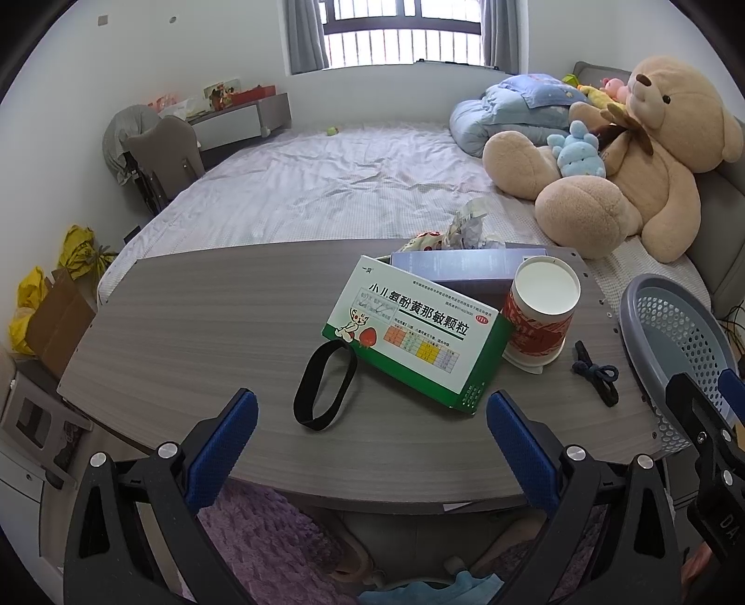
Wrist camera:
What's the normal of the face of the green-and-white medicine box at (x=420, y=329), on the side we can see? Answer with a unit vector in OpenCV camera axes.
(-0.36, -0.26, -0.90)
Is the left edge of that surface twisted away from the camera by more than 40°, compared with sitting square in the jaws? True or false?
False
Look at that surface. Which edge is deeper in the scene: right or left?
Left
